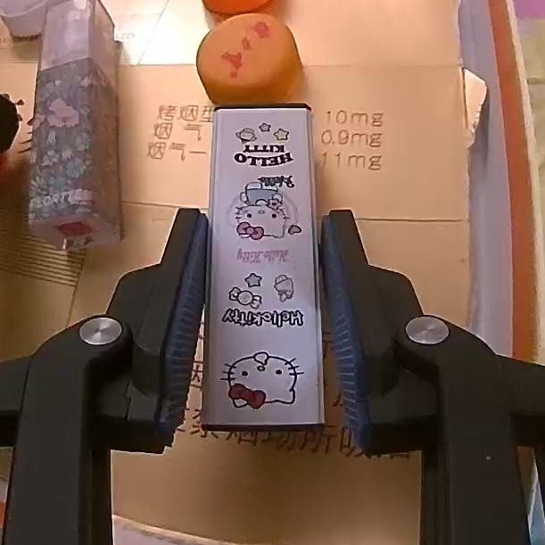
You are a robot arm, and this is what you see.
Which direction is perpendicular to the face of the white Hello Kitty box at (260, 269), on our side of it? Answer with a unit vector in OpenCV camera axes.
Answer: (-0.05, -0.27, -0.96)
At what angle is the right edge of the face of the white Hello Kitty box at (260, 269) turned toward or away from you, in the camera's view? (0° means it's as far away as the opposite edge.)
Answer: 4° toward
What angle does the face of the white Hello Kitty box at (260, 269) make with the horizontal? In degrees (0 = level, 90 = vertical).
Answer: 7°
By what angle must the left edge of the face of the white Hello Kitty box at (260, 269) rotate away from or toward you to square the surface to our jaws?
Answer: turn it 3° toward me
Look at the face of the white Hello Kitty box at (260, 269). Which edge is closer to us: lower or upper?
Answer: lower
